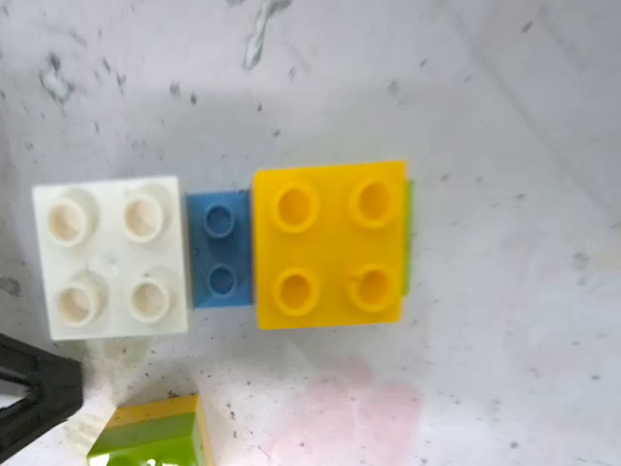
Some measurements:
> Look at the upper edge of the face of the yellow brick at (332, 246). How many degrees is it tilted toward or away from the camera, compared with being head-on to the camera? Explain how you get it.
Normal (right, down, forward): x=0.13, y=0.00, z=-0.99
Result: Toward the camera by 1°.
